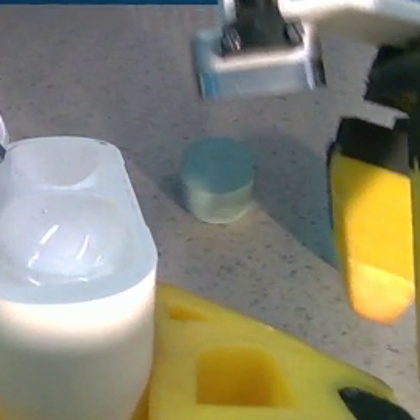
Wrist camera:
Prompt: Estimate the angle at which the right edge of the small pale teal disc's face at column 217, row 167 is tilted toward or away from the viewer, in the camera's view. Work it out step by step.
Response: Normal (right, down, forward): x=0.01, y=-0.76, z=-0.65
Result: 1 degree away

